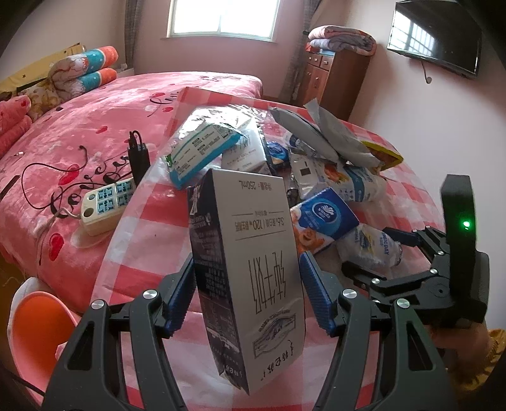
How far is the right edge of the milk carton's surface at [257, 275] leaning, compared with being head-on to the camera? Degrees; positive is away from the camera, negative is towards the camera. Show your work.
Normal (right, down, forward): (0.65, -0.25, -0.72)
Result: 42

